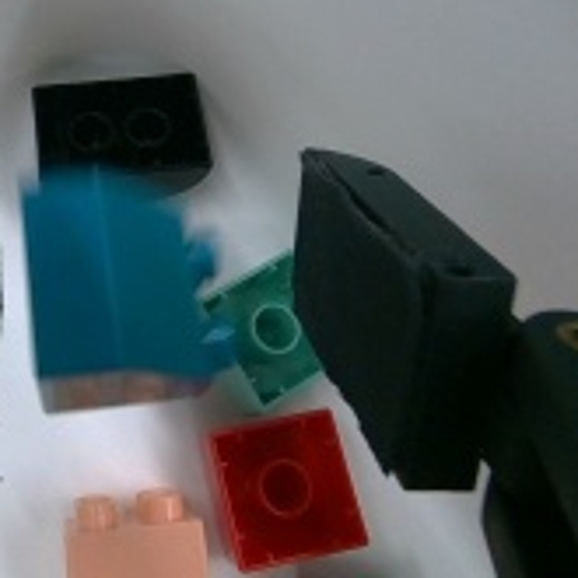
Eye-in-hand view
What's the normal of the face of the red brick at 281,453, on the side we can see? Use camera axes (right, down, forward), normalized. x=0.18, y=-0.15, z=-0.97
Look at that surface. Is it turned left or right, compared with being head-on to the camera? Right.
